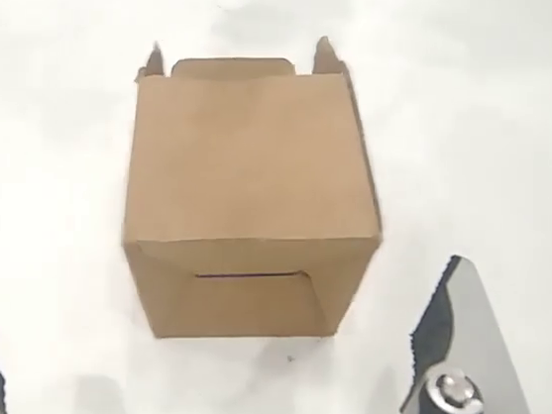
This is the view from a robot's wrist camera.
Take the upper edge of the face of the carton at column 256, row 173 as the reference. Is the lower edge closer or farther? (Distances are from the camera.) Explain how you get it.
Normal (right, down, forward): [0.07, -0.60, -0.79]
Result: Closer

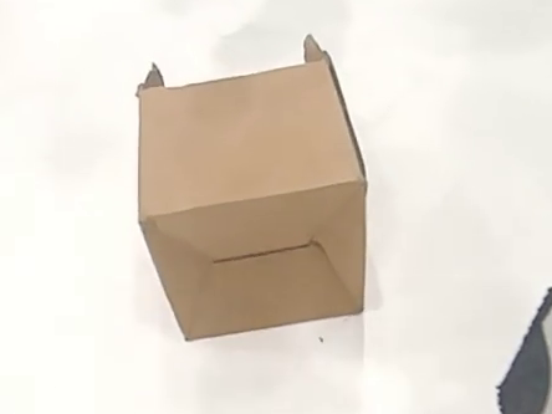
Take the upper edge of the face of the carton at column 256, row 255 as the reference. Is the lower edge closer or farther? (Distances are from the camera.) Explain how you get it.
Normal (right, down, forward): [0.13, 0.70, -0.70]
Result: Farther

